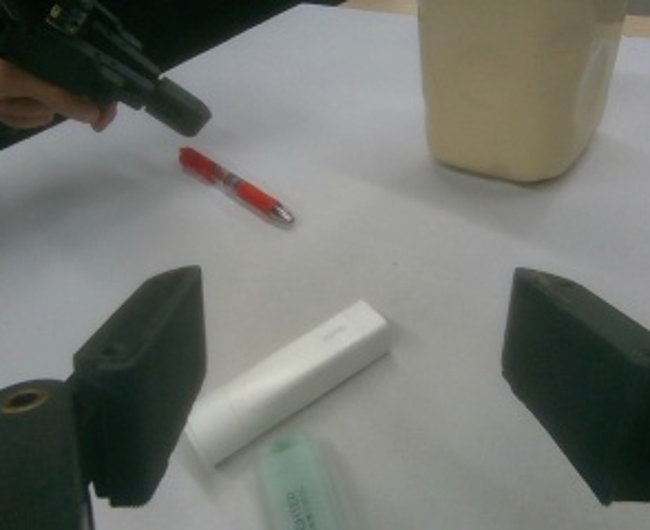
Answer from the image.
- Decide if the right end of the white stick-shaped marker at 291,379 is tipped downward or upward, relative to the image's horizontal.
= Upward
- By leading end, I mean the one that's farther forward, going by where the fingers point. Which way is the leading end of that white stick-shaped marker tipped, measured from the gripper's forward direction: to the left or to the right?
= To the right
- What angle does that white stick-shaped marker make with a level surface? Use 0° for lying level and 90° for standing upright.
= 0°
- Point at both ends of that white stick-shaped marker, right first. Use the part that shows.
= 384,316 and 192,446
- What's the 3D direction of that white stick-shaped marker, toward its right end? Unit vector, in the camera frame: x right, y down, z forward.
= (0.81, -0.50, 0.31)
